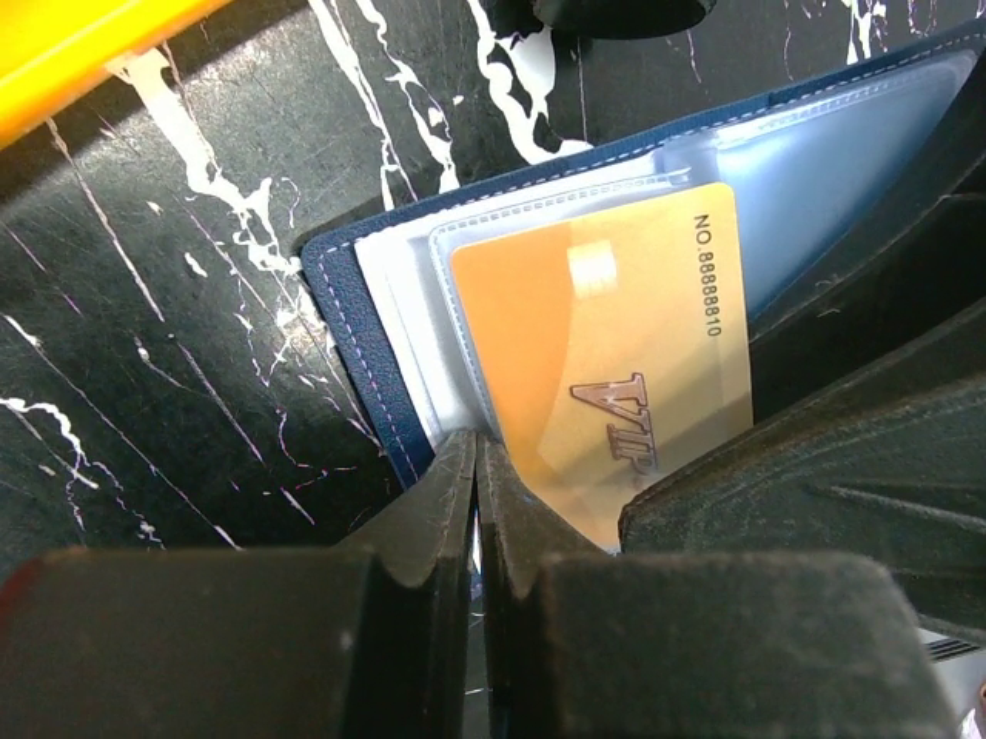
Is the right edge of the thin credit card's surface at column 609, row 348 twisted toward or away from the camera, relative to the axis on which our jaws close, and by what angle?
Toward the camera by 5°.

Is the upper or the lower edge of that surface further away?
The lower edge.

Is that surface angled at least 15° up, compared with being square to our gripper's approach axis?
Yes.

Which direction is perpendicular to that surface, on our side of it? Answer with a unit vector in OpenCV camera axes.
[-0.07, 0.42, -0.91]

